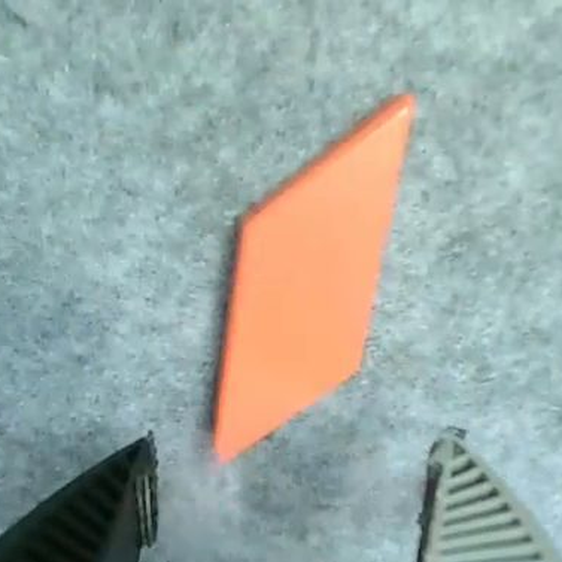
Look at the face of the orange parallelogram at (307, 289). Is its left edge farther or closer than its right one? closer
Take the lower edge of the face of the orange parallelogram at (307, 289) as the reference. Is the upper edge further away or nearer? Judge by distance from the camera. nearer
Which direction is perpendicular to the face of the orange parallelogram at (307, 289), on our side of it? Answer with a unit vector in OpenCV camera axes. x=0.20, y=0.29, z=-0.94
